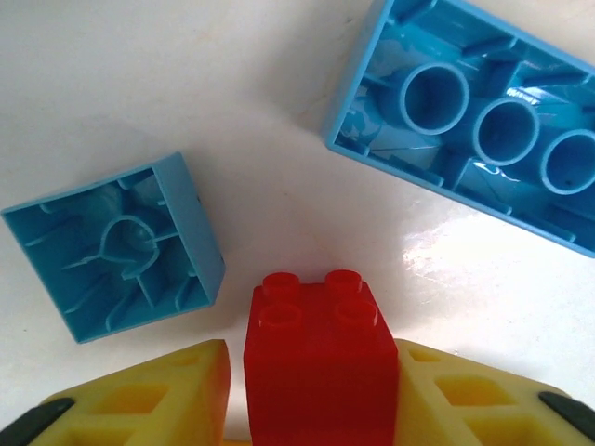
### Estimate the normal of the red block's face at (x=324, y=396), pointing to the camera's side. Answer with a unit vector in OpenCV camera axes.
x=0.05, y=0.31, z=-0.95

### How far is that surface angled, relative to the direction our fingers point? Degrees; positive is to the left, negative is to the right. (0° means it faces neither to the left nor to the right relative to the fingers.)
-3

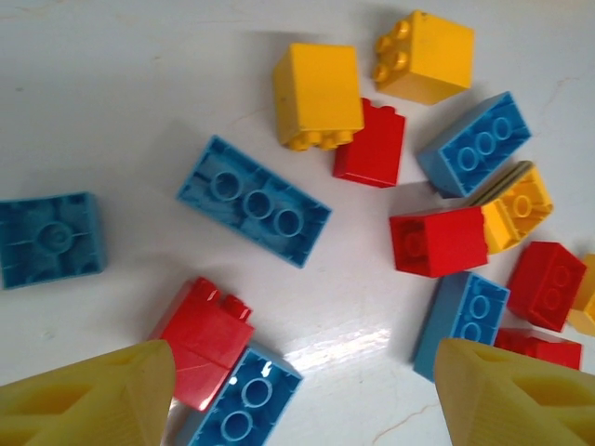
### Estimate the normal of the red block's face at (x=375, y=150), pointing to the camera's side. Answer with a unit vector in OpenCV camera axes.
x=0.34, y=0.01, z=-0.94

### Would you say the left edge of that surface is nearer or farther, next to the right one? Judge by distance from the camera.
Nearer.

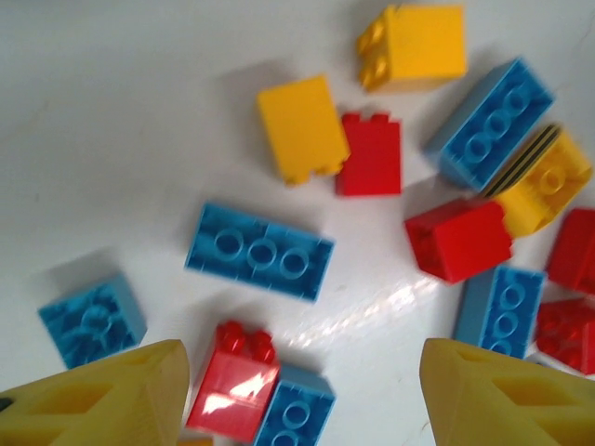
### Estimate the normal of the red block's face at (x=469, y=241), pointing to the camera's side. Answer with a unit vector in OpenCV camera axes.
x=0.17, y=0.08, z=-0.98

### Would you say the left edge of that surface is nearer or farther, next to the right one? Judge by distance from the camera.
Nearer.

